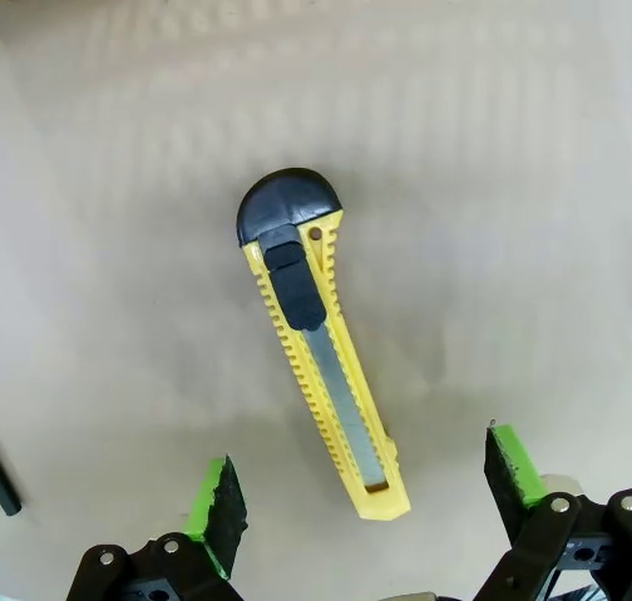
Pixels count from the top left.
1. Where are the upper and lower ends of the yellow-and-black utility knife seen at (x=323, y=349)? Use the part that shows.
(x=262, y=176) and (x=385, y=521)
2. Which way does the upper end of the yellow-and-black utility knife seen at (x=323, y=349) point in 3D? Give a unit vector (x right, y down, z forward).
(-0.32, -0.91, -0.25)
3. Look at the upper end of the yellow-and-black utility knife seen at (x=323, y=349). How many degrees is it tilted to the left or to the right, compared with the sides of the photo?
20 deg to the left
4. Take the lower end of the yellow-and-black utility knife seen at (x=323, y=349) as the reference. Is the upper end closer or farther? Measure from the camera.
closer
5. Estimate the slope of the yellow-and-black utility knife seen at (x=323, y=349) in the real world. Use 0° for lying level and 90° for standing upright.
3 deg
